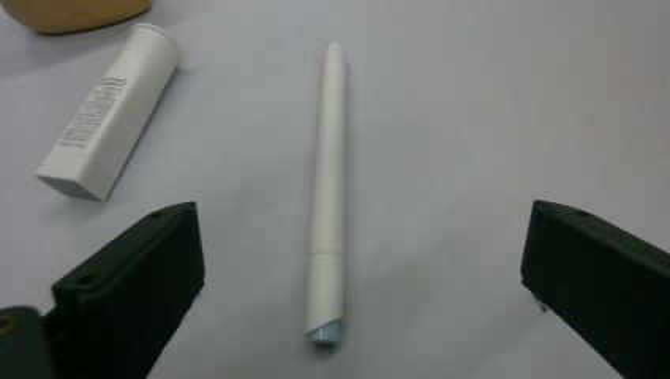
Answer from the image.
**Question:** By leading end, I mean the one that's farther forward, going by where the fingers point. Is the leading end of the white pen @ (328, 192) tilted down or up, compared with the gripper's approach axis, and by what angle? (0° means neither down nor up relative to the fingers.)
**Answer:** 39 degrees up.

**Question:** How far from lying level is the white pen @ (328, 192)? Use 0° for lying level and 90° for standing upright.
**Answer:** 3 degrees.

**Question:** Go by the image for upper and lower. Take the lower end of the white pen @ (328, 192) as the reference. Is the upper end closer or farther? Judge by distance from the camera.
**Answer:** Farther.

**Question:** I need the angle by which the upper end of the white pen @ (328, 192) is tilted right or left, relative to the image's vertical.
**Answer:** 3 degrees right.

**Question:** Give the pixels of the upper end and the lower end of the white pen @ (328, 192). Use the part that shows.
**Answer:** (336, 43) and (320, 343)

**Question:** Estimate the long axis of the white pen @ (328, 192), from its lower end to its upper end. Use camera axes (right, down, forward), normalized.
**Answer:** [0.03, -0.83, 0.55]

